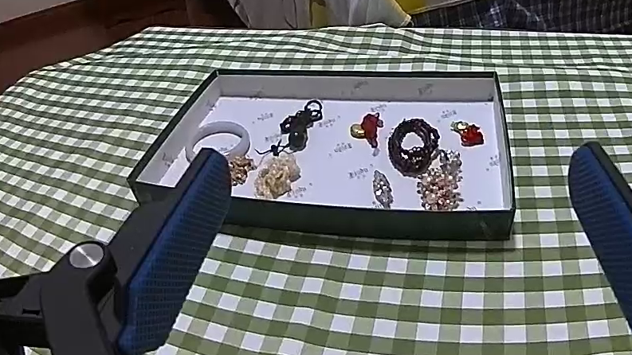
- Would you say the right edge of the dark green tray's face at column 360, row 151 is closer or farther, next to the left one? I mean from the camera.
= Closer
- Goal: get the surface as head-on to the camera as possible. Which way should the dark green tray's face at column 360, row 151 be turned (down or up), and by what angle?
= Turn it 51° down
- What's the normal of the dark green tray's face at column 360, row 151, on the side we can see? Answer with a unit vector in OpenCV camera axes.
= (-0.14, -0.74, -0.65)
